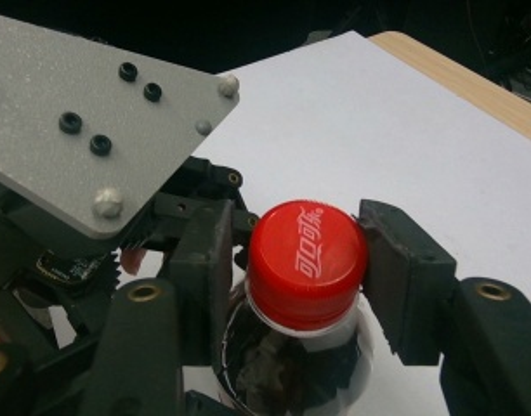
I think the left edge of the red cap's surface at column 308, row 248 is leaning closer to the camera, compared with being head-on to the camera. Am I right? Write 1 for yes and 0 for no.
1
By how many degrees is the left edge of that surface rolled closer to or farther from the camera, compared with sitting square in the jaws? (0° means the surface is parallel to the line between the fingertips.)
3° closer
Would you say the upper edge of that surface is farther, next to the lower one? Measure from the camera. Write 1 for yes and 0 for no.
1
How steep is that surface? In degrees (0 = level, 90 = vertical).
4°
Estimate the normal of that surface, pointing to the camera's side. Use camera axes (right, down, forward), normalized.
(0.07, -0.62, -0.78)
